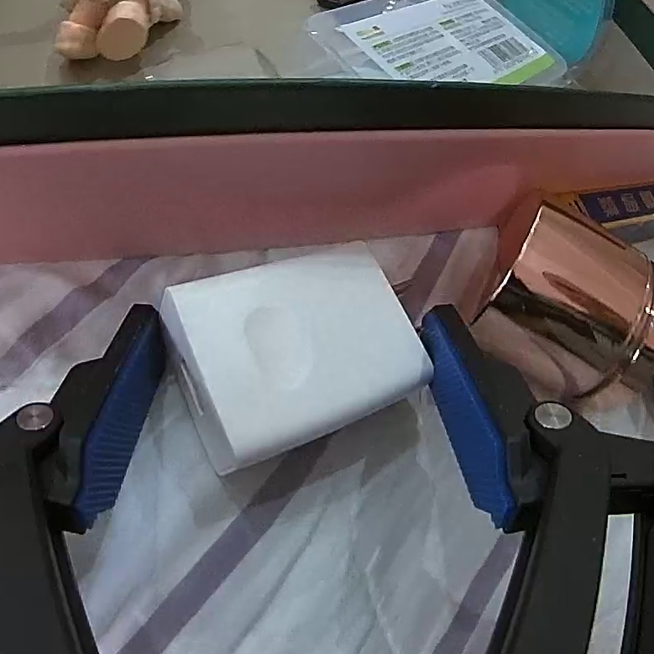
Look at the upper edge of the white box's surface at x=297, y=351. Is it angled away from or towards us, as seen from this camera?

Away from us

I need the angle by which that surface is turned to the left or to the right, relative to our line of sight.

14° to the right

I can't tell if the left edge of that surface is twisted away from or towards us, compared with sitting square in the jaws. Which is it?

Towards us

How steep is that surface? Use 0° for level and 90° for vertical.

4°

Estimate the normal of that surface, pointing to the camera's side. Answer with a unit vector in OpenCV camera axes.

(0.28, -0.40, -0.87)

